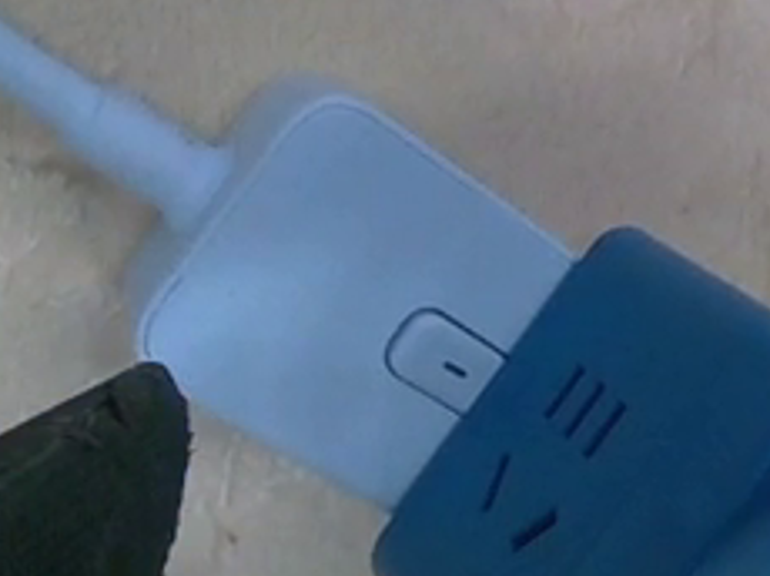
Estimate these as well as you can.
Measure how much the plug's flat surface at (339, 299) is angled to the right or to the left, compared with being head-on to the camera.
8° to the right.
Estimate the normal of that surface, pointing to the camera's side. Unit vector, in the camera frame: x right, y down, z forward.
[0.17, 0.07, -0.98]
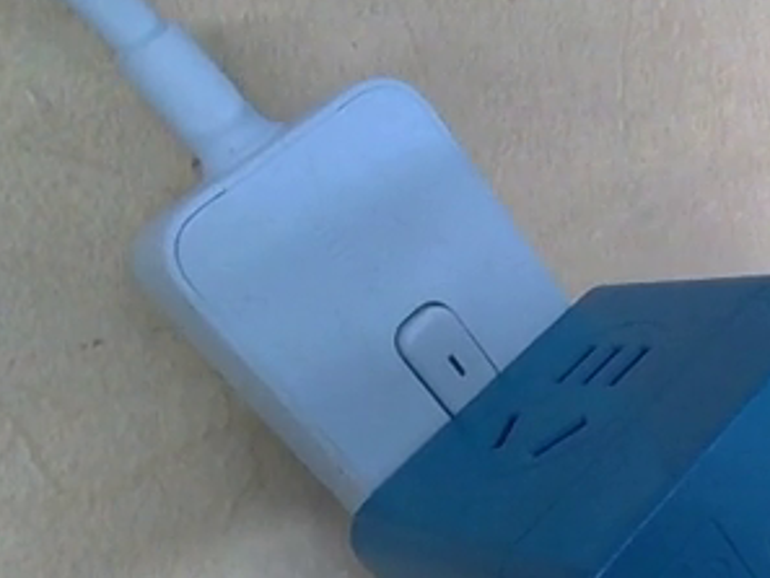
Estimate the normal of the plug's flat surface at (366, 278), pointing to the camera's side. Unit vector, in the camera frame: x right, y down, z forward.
[0.33, -0.07, -0.94]
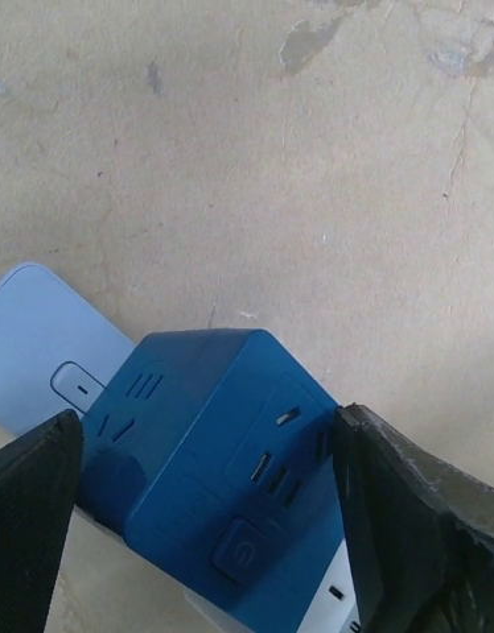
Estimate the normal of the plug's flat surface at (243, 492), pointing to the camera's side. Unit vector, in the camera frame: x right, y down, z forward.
[0.54, -0.04, -0.84]
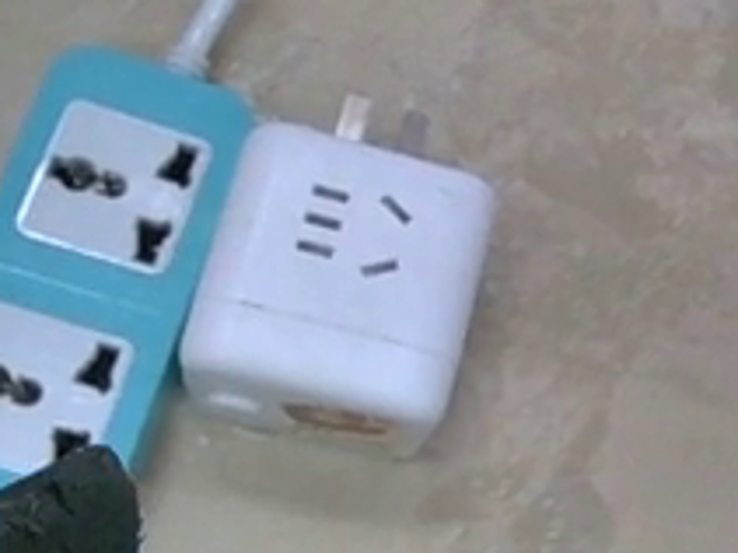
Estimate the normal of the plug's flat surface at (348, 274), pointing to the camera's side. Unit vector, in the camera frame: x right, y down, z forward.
[0.09, -0.24, -0.97]
